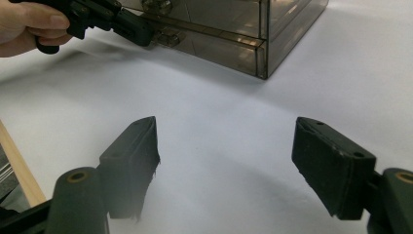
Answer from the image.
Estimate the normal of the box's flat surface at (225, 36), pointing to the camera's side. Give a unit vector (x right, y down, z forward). (-0.63, 0.67, -0.39)
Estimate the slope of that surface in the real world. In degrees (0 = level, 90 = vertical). 88°
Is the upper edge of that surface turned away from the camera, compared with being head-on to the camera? no
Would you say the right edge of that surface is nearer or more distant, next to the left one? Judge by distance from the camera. nearer
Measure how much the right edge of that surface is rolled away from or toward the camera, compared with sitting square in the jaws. 39° toward
